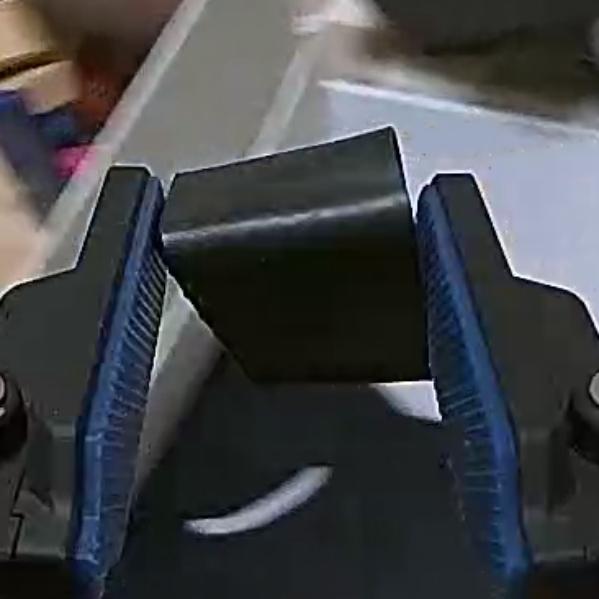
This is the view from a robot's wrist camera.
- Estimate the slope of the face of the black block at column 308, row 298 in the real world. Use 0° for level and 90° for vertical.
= 78°.
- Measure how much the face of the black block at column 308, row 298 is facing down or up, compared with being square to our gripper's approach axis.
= Down by 20°.
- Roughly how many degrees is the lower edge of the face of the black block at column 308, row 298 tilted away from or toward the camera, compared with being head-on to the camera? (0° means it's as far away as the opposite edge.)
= Away by 55°.
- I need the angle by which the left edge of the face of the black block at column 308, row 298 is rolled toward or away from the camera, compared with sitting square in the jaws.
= Toward by 3°.
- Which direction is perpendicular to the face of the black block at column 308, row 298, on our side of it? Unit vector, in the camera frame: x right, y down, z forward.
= [0.06, 0.82, -0.57]
